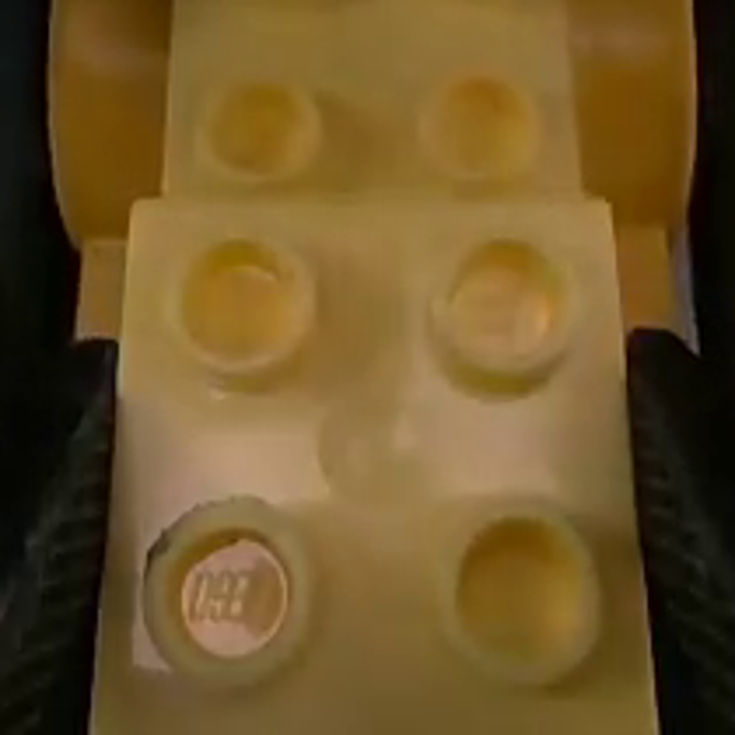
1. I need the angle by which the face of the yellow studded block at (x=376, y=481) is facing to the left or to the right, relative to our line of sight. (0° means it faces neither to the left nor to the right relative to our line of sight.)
to the right by 1°
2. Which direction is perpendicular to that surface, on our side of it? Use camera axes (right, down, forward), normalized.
(0.01, -0.15, -0.99)
